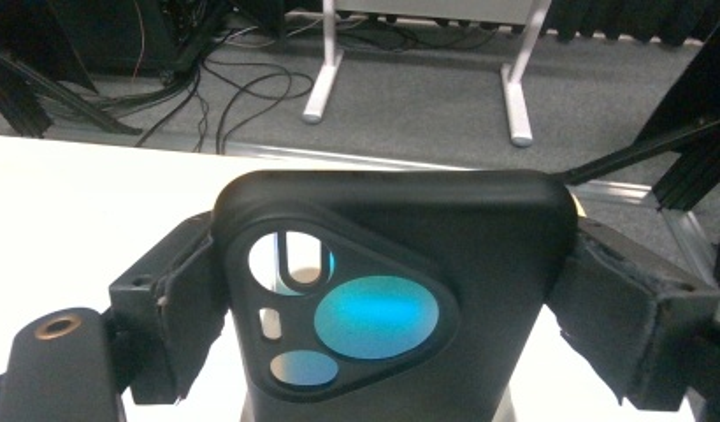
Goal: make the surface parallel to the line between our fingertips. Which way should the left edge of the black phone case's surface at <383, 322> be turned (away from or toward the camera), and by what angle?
Turn it away from the camera by 1 deg
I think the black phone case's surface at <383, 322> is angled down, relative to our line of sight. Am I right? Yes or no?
Yes
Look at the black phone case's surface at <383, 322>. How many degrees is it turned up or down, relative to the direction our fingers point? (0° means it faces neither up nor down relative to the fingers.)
Down by 7 deg
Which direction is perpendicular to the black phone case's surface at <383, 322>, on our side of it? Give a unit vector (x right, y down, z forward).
[0.05, 0.43, -0.90]
